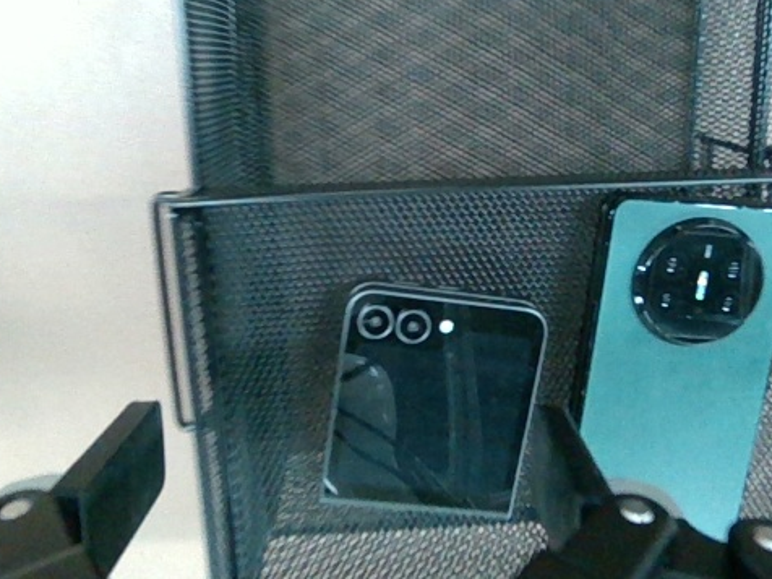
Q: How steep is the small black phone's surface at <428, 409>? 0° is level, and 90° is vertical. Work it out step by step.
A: Normal (right, down, forward): [0.00, 0.33, -0.95]
Up: [0.02, 0.33, -0.94]
Result: 1 degree
